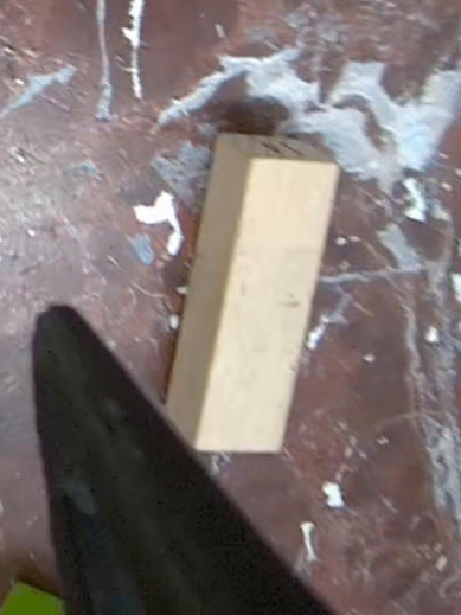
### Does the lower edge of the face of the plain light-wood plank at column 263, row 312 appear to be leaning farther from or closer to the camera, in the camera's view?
Farther from the camera

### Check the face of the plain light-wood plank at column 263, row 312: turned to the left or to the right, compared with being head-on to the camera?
To the right

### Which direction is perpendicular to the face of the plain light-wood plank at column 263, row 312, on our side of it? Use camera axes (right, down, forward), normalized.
x=0.51, y=0.50, z=-0.70

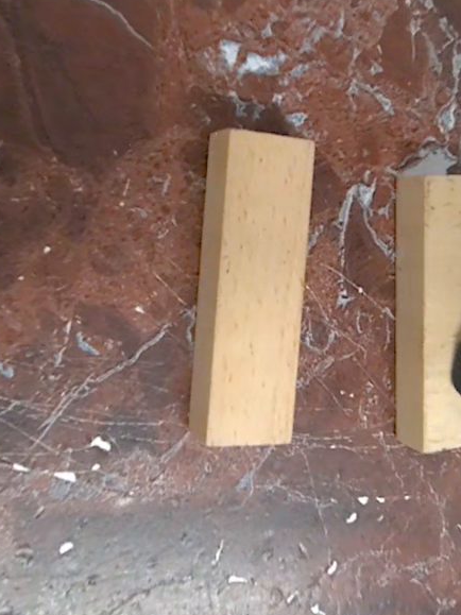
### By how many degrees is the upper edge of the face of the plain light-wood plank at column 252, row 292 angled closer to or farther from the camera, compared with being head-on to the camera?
Closer to the camera by 6°

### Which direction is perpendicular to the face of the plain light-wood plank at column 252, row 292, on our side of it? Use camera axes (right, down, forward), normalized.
x=0.37, y=0.11, z=-0.92

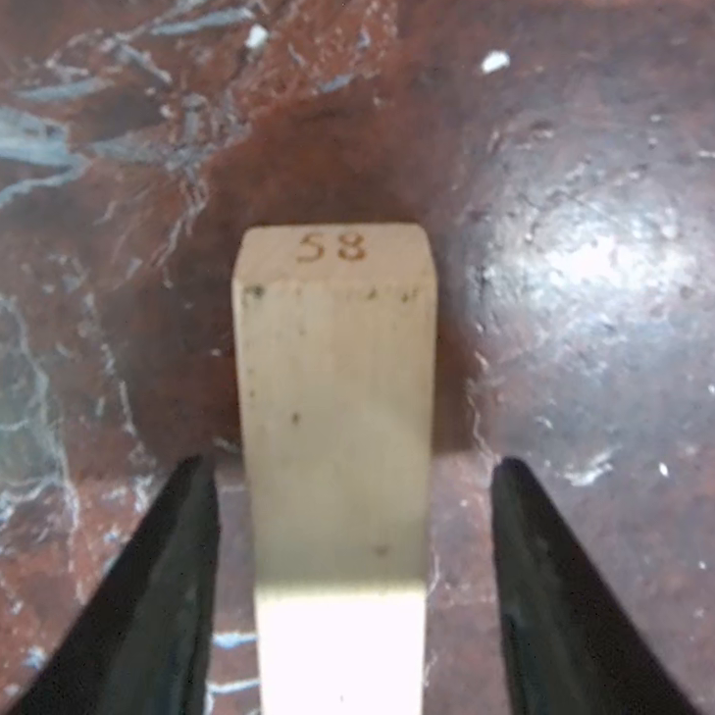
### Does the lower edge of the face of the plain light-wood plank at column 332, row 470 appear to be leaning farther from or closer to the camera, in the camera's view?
Farther from the camera

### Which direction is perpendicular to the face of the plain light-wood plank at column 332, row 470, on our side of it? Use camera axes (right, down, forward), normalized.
x=0.02, y=0.58, z=-0.82

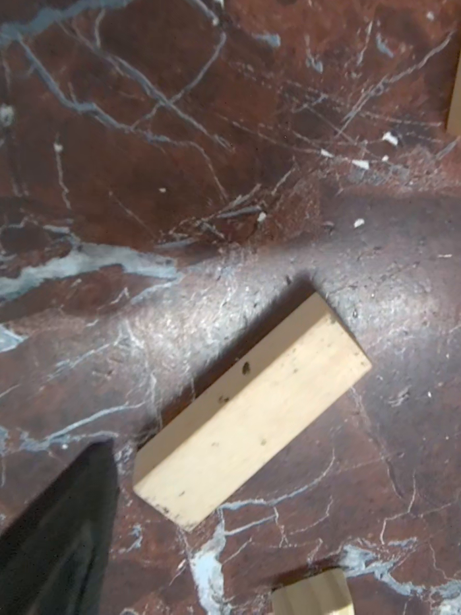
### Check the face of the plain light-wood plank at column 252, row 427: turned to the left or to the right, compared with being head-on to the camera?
To the right

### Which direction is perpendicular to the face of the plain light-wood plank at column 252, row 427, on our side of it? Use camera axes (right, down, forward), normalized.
x=0.10, y=0.46, z=-0.88

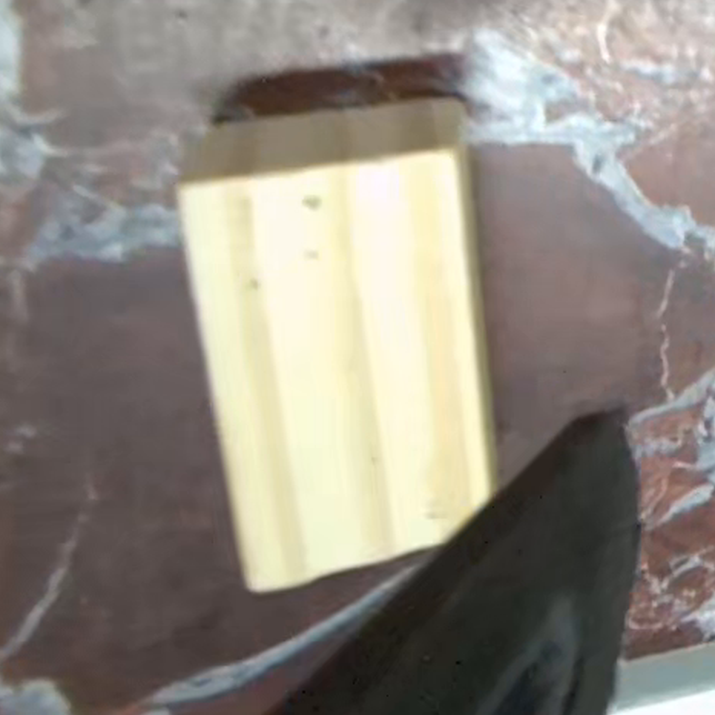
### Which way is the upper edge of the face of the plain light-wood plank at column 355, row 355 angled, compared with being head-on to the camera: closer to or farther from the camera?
Closer to the camera

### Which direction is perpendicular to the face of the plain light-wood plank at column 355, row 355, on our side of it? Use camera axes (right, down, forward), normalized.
x=-0.03, y=0.61, z=-0.80

